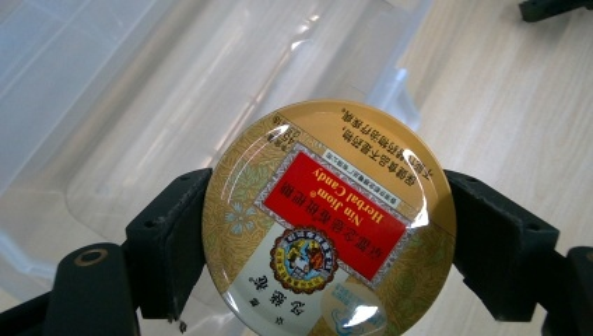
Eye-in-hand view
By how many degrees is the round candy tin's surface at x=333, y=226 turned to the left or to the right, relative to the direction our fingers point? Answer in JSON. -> {"direction": "none", "degrees": 0}
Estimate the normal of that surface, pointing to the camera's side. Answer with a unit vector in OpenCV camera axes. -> [0.00, -0.06, -1.00]
